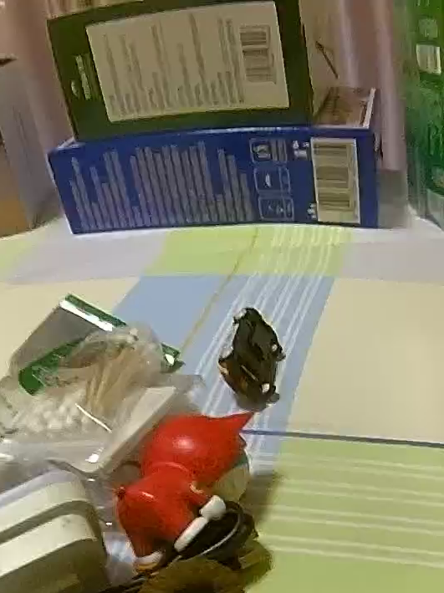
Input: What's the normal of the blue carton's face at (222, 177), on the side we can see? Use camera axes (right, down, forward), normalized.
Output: (-0.24, 0.47, -0.85)
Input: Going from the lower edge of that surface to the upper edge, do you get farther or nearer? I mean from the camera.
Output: nearer
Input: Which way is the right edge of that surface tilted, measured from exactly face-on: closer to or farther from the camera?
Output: closer to the camera
